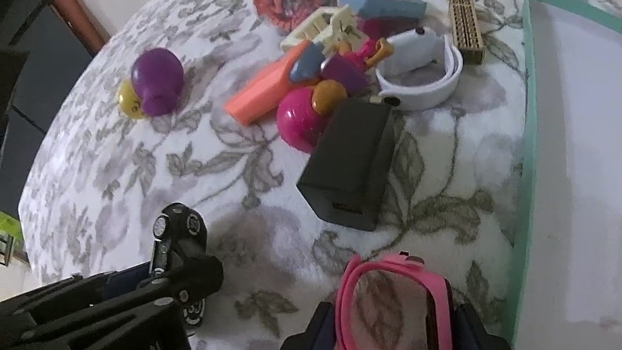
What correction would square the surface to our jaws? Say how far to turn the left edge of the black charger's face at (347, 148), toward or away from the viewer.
Turn it 4° toward the viewer.

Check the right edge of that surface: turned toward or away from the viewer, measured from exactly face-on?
Toward.

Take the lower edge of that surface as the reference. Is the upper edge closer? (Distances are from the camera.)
No.

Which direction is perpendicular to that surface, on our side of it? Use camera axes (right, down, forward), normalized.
(-0.31, -0.52, -0.80)

